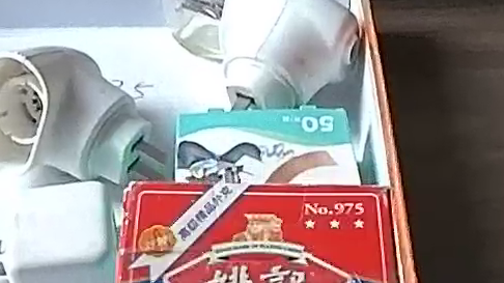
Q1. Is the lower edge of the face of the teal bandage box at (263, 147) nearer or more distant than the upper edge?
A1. nearer

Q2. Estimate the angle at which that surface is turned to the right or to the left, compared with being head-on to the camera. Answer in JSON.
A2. {"direction": "right", "degrees": 1}

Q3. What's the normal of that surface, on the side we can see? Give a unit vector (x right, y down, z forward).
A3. x=0.01, y=-0.74, z=-0.68

